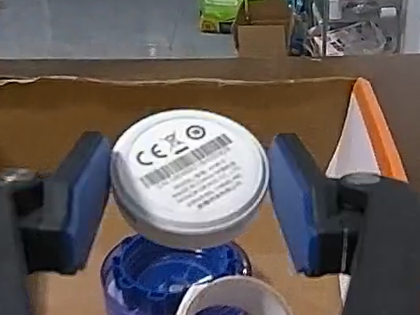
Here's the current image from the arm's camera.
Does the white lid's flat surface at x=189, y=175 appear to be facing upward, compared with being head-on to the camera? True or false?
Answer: true
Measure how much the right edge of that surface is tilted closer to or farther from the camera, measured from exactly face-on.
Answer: 3° farther
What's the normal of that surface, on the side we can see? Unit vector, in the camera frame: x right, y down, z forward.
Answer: x=0.06, y=-0.71, z=-0.70
